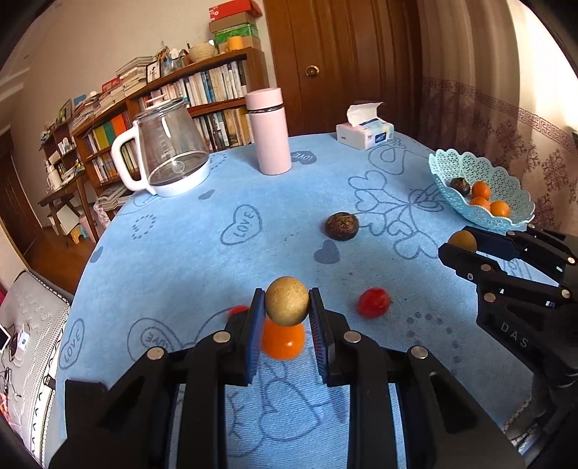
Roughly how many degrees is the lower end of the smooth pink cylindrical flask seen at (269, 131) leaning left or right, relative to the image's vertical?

7 degrees right

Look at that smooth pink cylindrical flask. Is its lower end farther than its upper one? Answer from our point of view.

yes

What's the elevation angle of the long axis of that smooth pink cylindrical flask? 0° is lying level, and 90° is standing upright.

88 degrees

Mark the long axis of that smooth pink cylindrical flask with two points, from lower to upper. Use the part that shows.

(274, 174) and (264, 88)

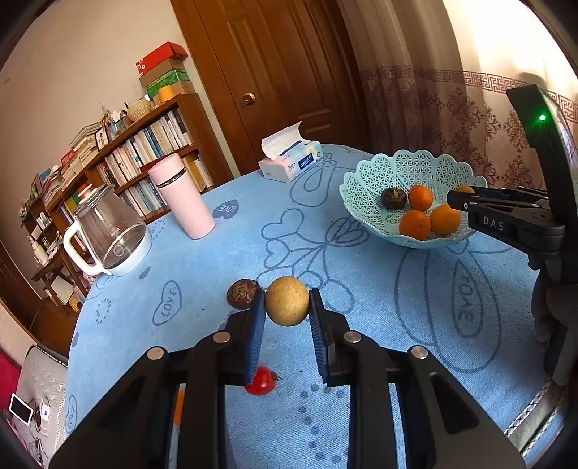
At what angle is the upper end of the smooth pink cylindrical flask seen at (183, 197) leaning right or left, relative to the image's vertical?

31 degrees left

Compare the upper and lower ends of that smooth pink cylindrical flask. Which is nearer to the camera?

upper

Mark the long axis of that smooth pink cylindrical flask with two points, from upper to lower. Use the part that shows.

(161, 159) and (206, 235)

